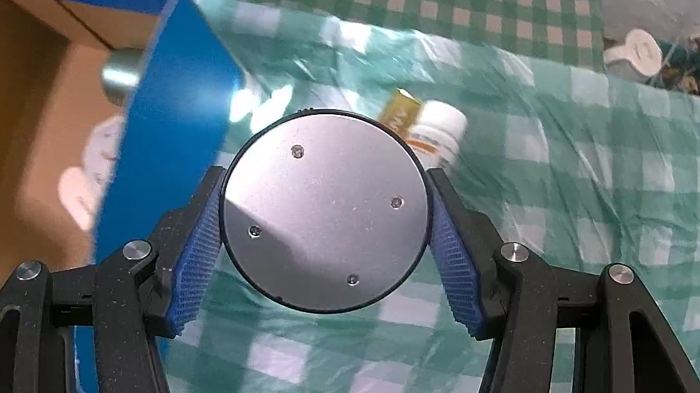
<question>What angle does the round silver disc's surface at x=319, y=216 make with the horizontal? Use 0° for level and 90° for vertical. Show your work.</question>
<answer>Normal (right, down, forward): (0.07, 0.09, -0.99)
Up: (-0.04, -0.09, -1.00)
Result: 12 deg</answer>
